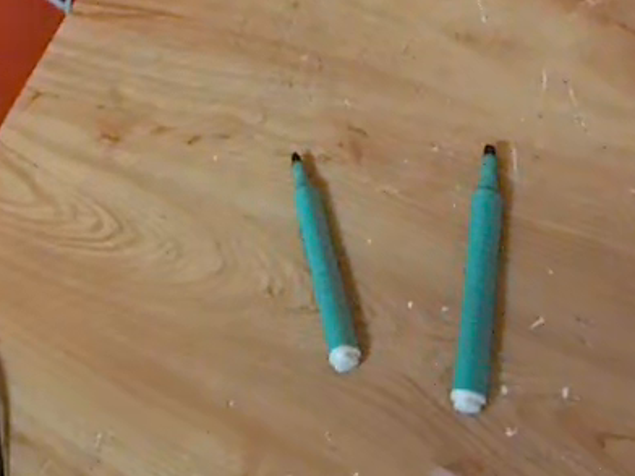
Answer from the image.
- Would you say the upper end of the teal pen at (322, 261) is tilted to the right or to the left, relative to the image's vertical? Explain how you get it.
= Ends: upper (297, 153); lower (348, 372)
Result: To the left.
